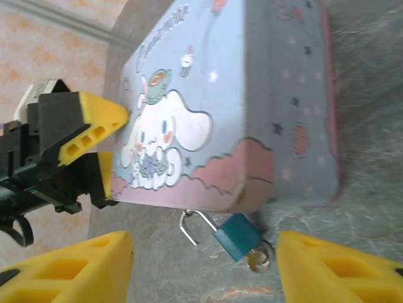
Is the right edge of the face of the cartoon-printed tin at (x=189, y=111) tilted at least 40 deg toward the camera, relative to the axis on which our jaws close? yes
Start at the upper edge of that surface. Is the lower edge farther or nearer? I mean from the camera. nearer
